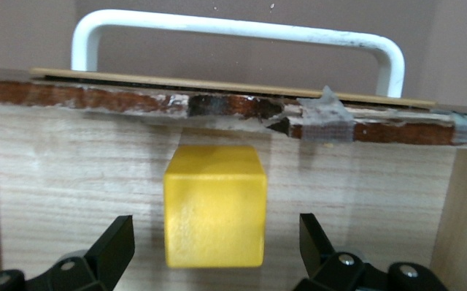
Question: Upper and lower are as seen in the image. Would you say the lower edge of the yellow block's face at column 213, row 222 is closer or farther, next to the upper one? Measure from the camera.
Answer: farther

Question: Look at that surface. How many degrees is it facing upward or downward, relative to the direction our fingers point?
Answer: downward by 2 degrees

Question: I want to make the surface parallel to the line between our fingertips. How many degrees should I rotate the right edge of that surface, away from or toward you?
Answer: turn it toward me by 2 degrees

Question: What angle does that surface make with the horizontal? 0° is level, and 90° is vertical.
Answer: 4 degrees

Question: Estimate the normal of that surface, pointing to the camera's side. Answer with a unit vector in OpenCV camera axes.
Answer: [0.03, 0.25, -0.97]

